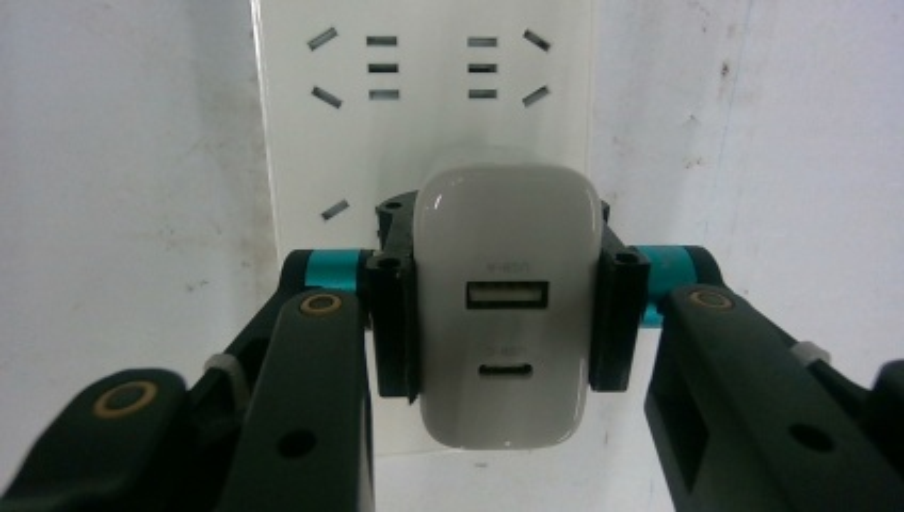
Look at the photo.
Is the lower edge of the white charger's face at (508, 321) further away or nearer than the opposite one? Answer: Further away
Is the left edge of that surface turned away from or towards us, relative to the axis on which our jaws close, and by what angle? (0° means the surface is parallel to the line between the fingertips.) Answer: Towards us by 1°
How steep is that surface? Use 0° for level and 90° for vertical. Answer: 7°
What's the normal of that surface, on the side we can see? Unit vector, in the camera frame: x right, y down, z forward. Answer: [0.02, 0.27, -0.96]
